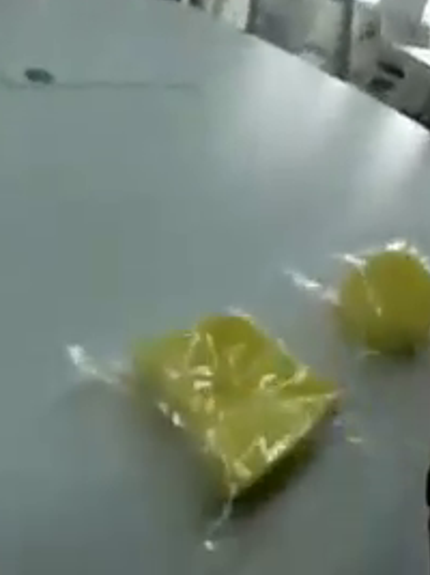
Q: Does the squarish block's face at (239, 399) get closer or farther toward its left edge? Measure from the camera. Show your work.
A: Normal (right, down, forward): x=0.27, y=-0.63, z=-0.73
Result: Closer.
